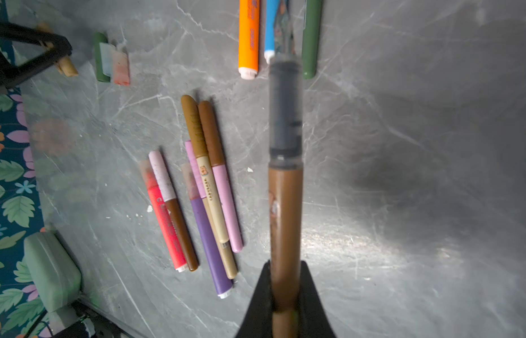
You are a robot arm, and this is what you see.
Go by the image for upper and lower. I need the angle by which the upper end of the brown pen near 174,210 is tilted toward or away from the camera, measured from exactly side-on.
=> 3° away from the camera
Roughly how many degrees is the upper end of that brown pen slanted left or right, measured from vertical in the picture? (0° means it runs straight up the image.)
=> 20° left
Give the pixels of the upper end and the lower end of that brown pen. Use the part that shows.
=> 153,150 and 195,269
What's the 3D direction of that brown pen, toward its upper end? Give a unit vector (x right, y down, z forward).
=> [-0.38, -0.92, 0.07]
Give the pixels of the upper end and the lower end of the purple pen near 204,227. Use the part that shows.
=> 185,163 and 225,297
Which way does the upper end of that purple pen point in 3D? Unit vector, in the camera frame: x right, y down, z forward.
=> [-0.32, -0.94, 0.06]
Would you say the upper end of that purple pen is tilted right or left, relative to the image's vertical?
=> Left
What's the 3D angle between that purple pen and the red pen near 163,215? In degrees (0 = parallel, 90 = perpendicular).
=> 10°
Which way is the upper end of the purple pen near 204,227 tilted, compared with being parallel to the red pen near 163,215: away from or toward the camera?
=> Toward the camera
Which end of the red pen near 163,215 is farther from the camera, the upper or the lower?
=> The upper end
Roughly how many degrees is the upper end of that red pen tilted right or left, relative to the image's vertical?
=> 19° left
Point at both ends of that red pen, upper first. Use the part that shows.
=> 143,160 and 182,271
